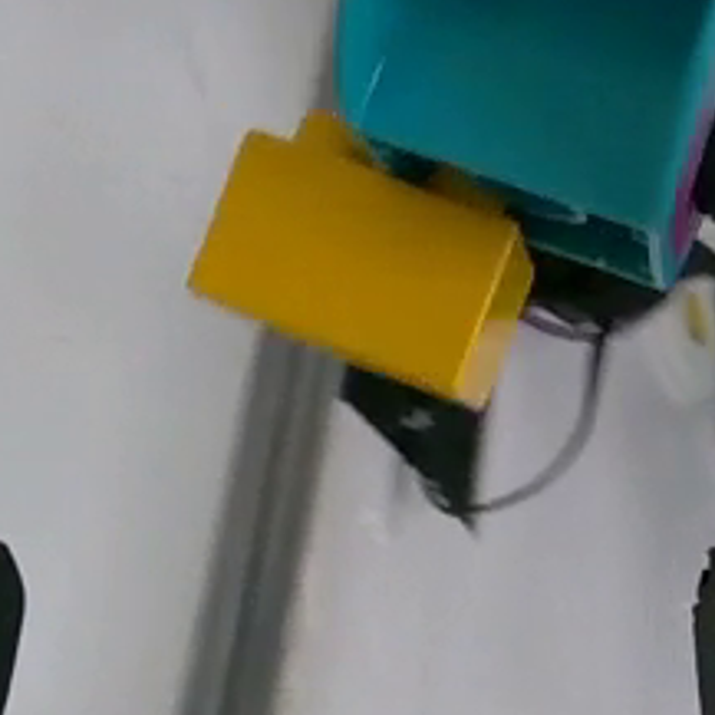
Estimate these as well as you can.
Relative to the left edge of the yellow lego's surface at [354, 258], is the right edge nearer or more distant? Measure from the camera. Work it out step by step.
Normal (right, down, forward): x=-0.21, y=-0.04, z=-0.98
Result: Nearer
